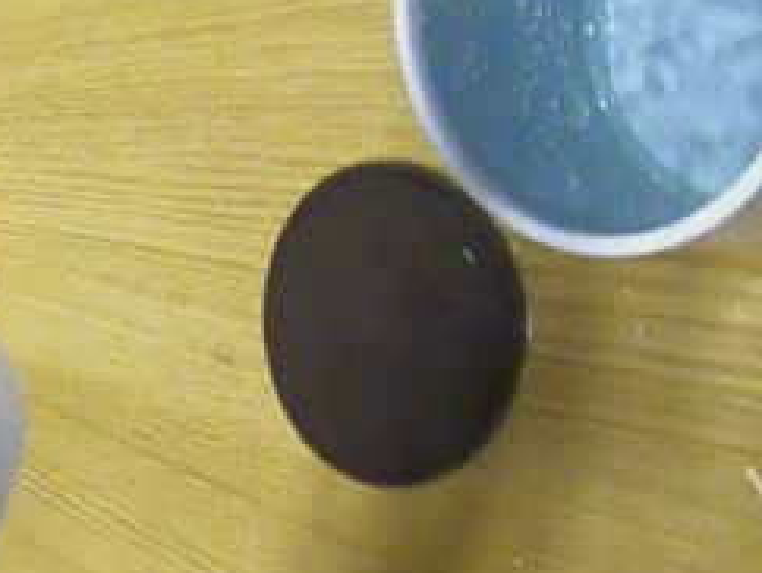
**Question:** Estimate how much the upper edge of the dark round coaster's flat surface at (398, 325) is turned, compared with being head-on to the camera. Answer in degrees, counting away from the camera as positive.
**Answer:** -8

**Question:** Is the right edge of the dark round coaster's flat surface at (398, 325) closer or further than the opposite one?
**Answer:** Closer.

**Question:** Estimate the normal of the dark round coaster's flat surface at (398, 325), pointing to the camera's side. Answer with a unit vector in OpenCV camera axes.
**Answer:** x=-0.55, y=0.08, z=-0.83

